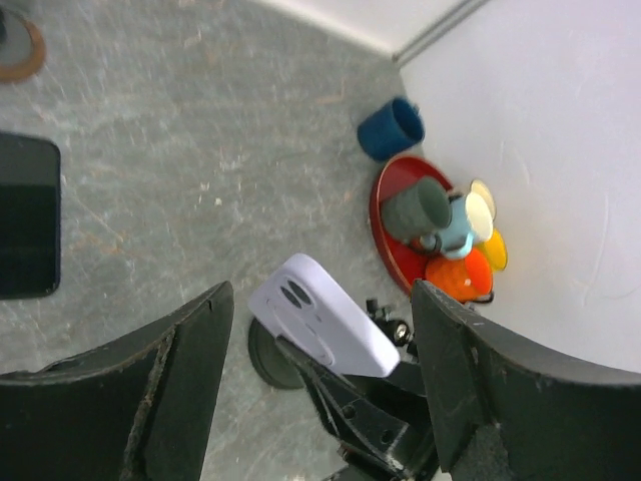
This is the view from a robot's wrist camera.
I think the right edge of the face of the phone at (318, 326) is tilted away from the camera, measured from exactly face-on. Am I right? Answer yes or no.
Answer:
no
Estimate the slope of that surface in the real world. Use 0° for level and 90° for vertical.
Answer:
73°
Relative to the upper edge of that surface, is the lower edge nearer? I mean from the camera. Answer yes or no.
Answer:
no
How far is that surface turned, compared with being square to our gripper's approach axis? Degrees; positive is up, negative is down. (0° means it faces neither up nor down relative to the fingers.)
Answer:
-5
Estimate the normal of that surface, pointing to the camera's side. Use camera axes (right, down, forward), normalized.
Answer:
x=-0.66, y=0.62, z=-0.42
